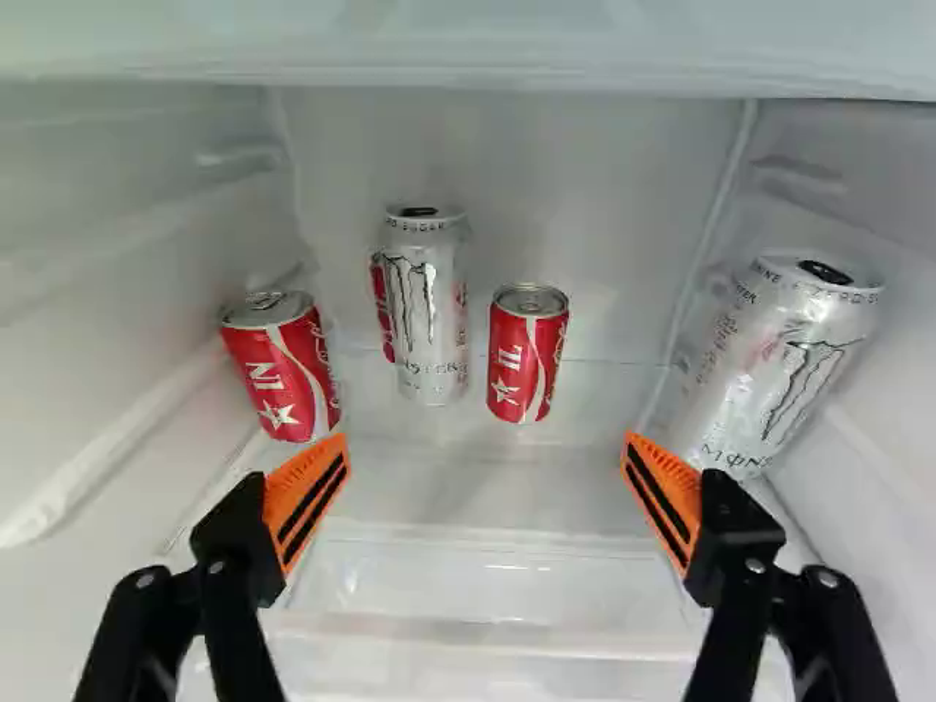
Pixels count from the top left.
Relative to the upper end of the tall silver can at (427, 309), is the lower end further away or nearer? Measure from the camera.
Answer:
Further away.
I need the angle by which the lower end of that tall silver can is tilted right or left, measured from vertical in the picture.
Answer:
Right by 3 deg.
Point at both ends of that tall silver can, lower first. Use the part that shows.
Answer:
(433, 405) and (421, 205)
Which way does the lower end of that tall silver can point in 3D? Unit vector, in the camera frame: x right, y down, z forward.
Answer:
(-0.02, 0.84, 0.55)
